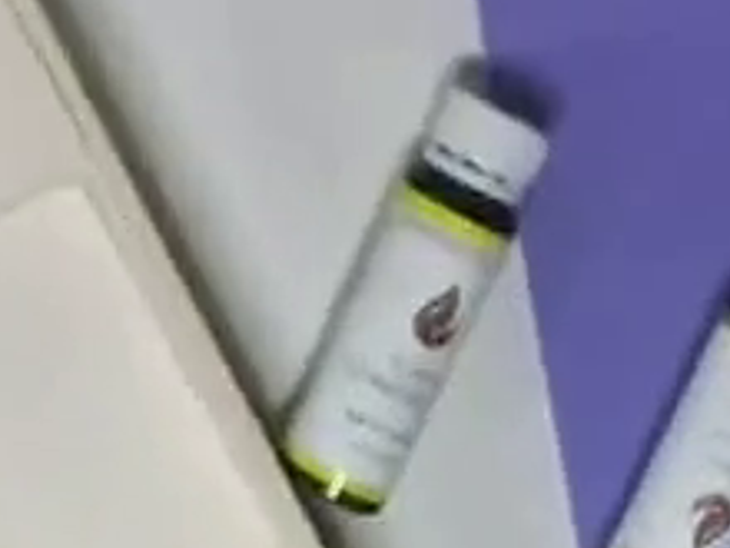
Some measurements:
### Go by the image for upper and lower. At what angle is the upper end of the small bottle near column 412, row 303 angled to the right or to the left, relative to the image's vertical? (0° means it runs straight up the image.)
to the right by 26 deg

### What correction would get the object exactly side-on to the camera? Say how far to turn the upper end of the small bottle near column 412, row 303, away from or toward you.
turn it away from me by 3 deg

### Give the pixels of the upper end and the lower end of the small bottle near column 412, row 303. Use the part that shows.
column 510, row 100 and column 319, row 495

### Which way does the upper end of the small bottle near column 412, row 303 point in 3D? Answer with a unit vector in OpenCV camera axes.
x=0.45, y=-0.89, z=-0.05

